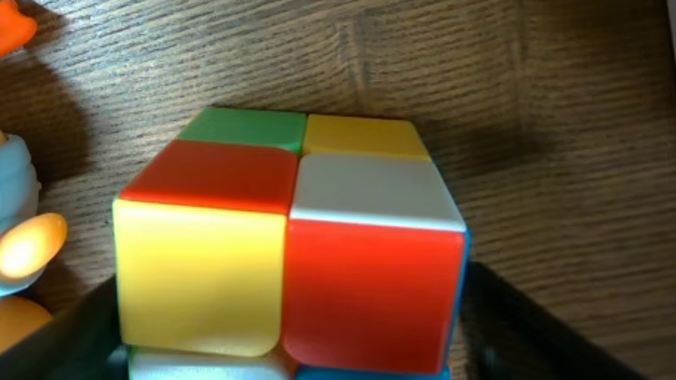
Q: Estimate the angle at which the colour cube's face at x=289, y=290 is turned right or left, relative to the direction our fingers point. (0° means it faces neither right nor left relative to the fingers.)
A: left by 2 deg
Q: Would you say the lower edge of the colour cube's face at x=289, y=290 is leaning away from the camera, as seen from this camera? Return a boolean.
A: true
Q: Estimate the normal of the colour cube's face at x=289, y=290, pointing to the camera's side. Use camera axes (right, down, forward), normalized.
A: (0.01, 0.42, -0.91)
